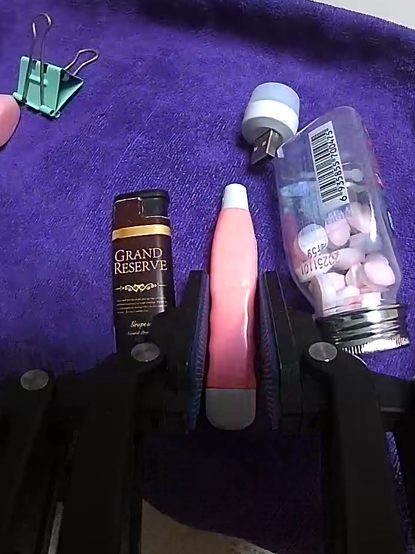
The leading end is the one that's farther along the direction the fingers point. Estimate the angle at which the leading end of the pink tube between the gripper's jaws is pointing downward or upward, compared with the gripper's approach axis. upward by 44 deg
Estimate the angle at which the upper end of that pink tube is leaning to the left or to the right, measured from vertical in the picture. to the right by 1 deg
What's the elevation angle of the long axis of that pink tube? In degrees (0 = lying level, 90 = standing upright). 1 deg
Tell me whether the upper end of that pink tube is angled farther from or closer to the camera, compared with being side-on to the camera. farther from the camera
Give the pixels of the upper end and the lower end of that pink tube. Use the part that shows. (234, 183) and (229, 430)
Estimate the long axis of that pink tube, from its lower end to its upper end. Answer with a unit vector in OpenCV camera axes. [0.05, -0.95, 0.30]
